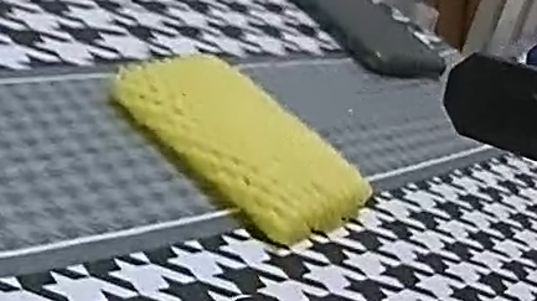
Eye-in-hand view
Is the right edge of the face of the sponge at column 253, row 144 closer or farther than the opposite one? Farther.
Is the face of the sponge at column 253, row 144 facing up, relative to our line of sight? Yes.
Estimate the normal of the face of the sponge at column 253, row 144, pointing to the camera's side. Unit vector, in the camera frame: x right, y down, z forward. (0.35, -0.80, -0.49)
